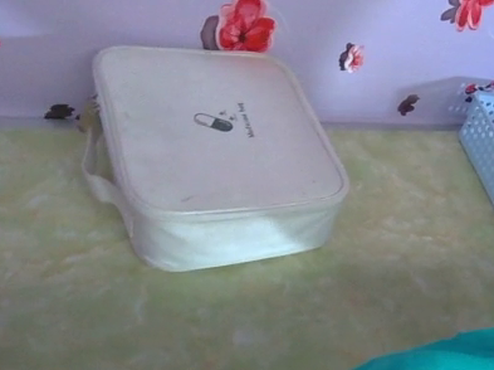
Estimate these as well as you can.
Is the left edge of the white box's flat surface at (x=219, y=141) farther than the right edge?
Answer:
No.
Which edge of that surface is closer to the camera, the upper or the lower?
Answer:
Lower.
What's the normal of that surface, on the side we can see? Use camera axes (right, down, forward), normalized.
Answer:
[0.15, -0.68, -0.71]
